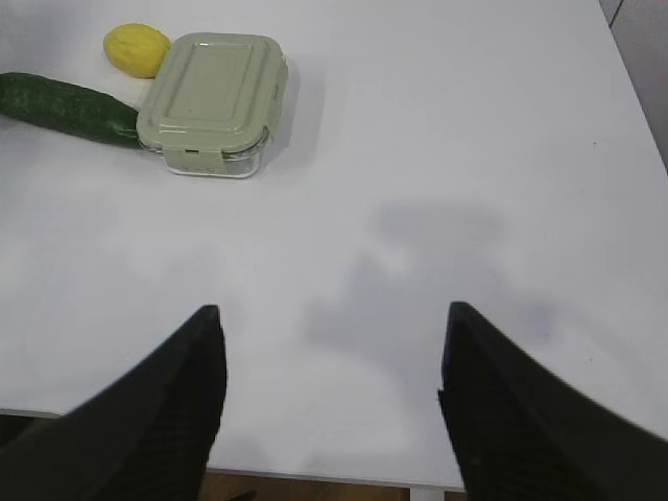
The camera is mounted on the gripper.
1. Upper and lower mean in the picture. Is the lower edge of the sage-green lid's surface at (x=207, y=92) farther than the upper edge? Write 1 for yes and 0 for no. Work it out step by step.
Normal (right, down, forward): [-0.02, -0.52, -0.85]
Result: 0
